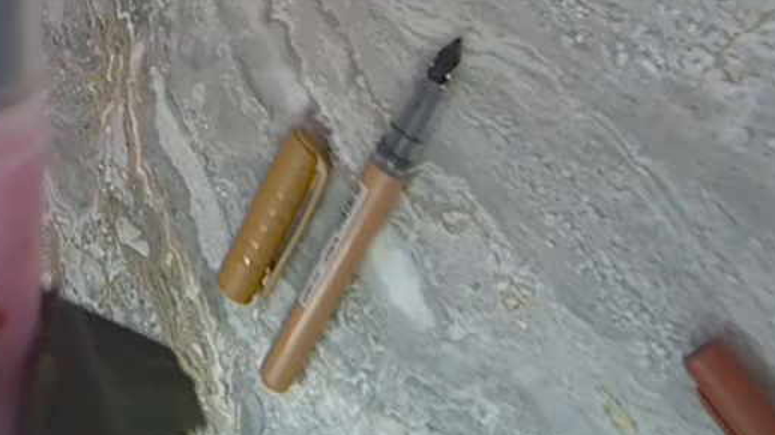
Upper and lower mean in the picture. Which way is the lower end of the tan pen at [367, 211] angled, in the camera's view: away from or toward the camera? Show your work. Ends: lower [272, 392]; upper [459, 37]
Axis, upper to lower (right, down, forward): (-0.49, 0.81, 0.31)
Result: Away.
